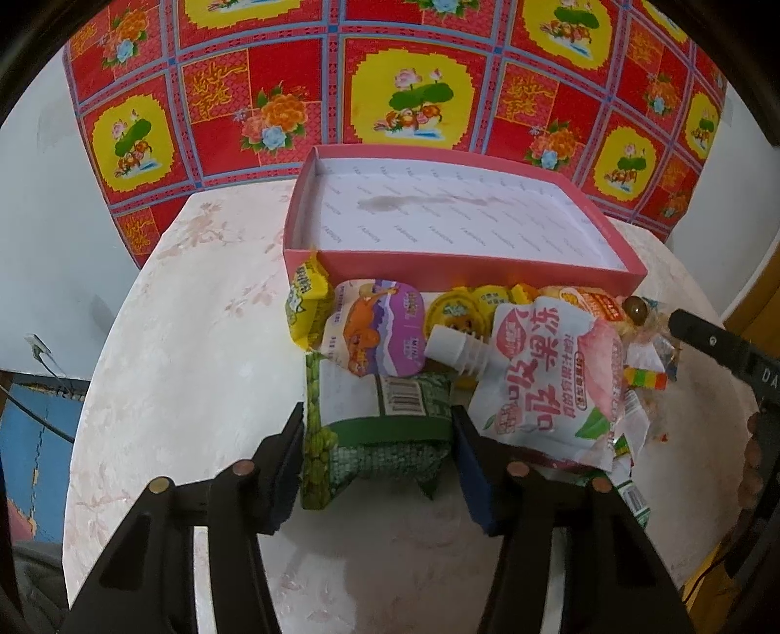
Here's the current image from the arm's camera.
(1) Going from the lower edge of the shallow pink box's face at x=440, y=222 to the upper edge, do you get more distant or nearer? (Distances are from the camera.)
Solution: more distant
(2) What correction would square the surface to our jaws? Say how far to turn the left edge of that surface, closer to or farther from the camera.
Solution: turn it farther from the camera by 3°
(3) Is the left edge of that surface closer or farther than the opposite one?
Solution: closer
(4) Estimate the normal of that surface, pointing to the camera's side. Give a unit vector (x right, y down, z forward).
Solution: x=0.10, y=-0.61, z=-0.78
